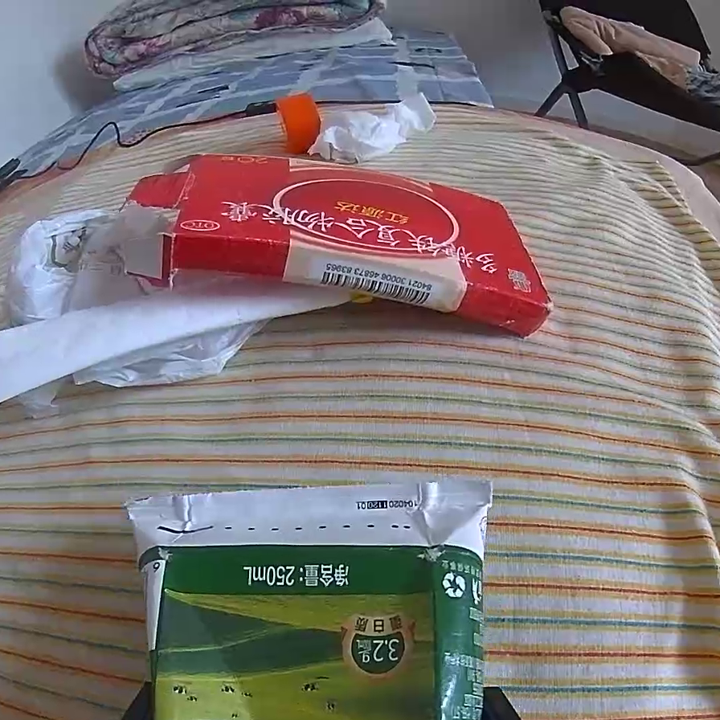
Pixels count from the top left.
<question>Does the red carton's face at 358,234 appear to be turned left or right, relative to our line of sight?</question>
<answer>right</answer>
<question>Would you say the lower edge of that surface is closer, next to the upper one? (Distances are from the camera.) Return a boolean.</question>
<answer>true</answer>
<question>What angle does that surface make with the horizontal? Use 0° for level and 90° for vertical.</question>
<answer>21 degrees</answer>
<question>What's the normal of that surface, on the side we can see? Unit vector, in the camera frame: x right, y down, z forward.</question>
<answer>(0.29, -0.64, -0.71)</answer>
